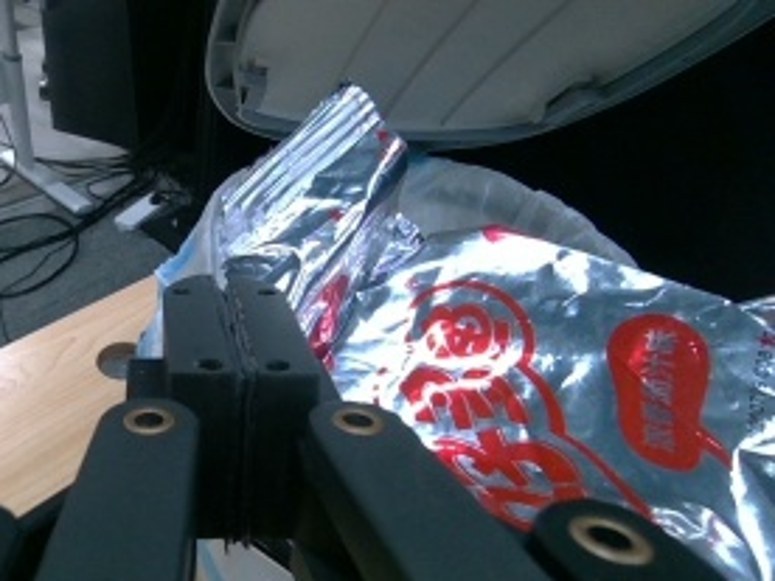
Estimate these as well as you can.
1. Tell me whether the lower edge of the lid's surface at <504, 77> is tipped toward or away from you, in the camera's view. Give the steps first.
Normal (right, down, forward): x=-0.02, y=0.98, z=-0.21
Result: Away
